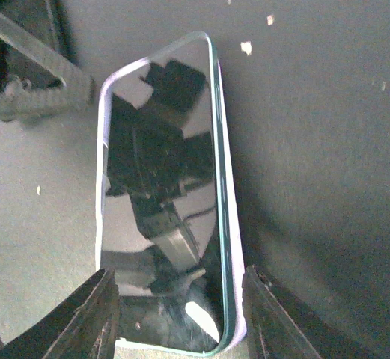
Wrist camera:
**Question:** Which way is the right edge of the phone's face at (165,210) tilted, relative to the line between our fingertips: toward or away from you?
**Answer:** Toward me

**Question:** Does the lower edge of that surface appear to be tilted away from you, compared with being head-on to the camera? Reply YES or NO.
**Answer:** NO

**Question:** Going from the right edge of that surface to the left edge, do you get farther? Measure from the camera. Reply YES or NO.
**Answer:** YES

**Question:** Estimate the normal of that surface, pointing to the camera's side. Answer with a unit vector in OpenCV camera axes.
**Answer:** [-0.49, -0.25, -0.84]

